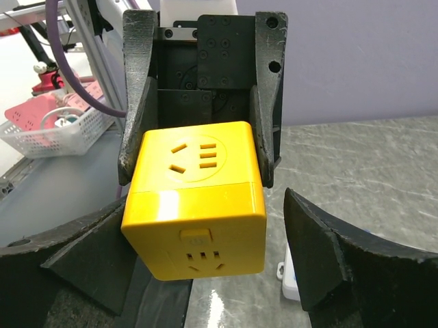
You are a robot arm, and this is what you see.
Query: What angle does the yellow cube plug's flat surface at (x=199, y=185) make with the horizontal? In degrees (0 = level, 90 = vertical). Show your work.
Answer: Normal (right, down, forward): (-0.10, -0.65, -0.75)
Up: (-0.15, -0.79, -0.59)
Result: 13 degrees
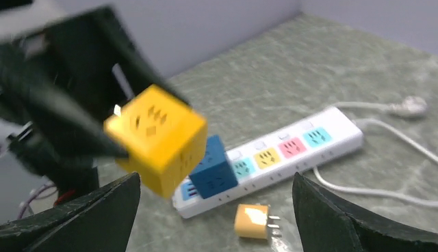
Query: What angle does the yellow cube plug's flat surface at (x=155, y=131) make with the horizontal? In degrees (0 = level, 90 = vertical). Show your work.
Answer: Normal (right, down, forward): (0.15, -0.56, -0.81)
Up: (-0.28, -0.73, -0.62)
Result: 29 degrees
